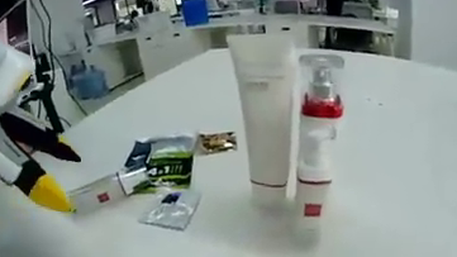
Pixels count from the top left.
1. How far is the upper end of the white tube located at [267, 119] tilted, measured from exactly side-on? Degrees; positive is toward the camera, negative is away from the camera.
26
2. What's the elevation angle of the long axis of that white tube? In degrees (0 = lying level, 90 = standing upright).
88 degrees
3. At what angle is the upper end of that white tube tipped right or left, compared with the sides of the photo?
4 degrees left
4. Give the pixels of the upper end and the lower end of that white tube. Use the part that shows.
[260, 33] and [271, 205]
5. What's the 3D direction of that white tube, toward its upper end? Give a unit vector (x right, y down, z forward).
(-0.12, -0.90, -0.41)
